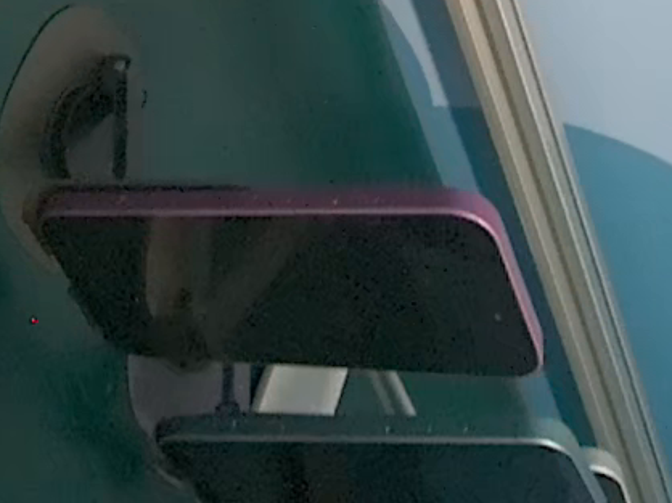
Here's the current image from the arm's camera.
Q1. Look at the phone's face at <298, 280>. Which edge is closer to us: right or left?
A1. right

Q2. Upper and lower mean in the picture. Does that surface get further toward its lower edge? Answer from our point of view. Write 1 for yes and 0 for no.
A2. 1

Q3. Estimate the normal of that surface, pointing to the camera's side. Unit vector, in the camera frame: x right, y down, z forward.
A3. x=-0.19, y=0.81, z=-0.55

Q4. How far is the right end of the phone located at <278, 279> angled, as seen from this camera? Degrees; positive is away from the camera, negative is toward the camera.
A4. -23

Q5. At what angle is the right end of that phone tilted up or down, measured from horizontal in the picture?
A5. 3° down

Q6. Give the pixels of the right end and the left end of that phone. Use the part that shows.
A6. <537, 293> and <30, 266>

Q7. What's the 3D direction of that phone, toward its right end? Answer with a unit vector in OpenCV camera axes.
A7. x=0.94, y=0.00, z=-0.34

